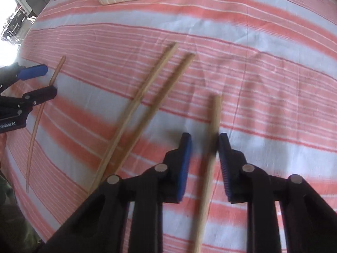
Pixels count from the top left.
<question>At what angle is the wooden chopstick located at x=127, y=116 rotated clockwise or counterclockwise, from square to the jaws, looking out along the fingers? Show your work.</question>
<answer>Ends: upper x=175, y=42; lower x=90, y=196
Axis, lower to upper (right, down, forward): [0.49, -0.87, -0.02]
Fingers: [0.20, -0.44, 0.88]
Result: clockwise by 32°</answer>
